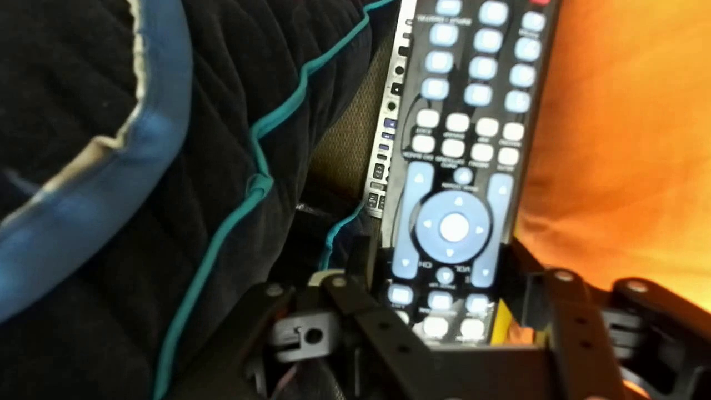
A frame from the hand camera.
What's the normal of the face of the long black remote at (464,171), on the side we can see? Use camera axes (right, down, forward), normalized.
[-0.05, 0.12, -0.99]

